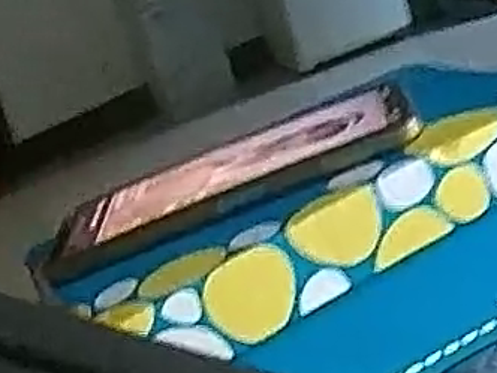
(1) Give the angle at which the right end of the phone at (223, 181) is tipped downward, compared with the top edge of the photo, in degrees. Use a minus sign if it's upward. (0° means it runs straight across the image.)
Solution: -22
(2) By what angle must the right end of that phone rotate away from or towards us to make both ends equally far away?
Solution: Turn it away from us by 7°.
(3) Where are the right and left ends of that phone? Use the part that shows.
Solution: (414, 108) and (38, 262)
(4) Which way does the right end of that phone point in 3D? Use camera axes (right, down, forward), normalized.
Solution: x=0.93, y=-0.35, z=-0.10
